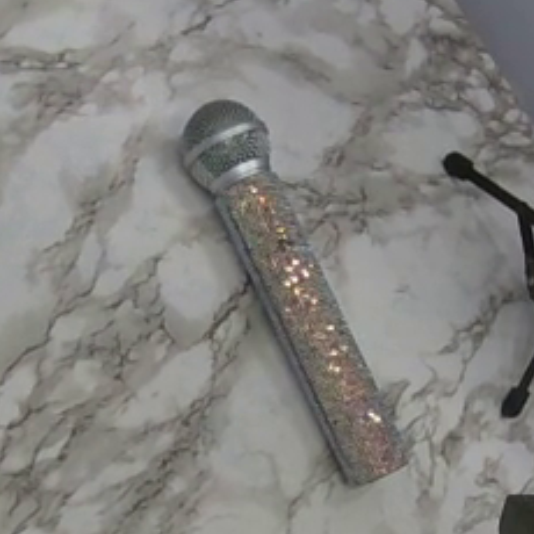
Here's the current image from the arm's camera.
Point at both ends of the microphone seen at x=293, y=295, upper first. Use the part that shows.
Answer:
x=204, y=105 and x=379, y=477
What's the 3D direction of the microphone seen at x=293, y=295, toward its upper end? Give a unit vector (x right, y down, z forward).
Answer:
(-0.43, -0.90, 0.11)
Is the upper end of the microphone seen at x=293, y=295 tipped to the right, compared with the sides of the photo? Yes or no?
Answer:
no
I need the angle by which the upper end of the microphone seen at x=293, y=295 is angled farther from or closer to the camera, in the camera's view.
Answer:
4° farther from the camera
